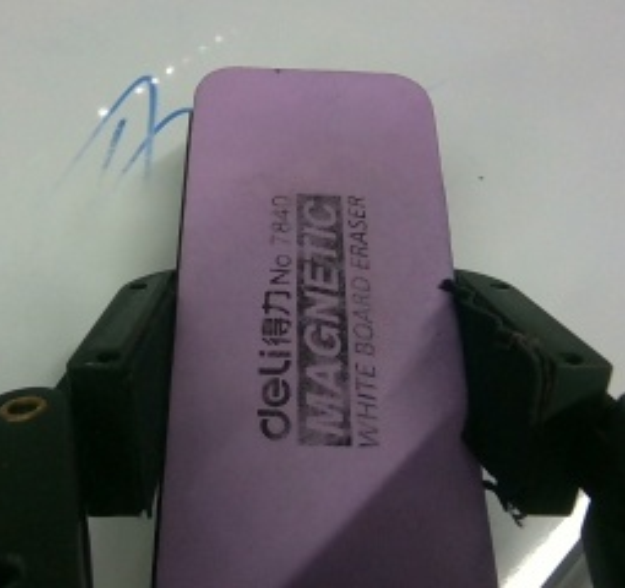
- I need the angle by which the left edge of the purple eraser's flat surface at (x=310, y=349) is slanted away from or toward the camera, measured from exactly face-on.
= 7 degrees toward.
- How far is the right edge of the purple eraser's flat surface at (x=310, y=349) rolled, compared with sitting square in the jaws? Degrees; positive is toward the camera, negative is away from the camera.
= -2
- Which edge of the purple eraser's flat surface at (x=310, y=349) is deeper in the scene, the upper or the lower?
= Upper.
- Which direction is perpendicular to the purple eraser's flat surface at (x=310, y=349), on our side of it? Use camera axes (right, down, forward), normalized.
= (0.13, -0.36, -0.92)
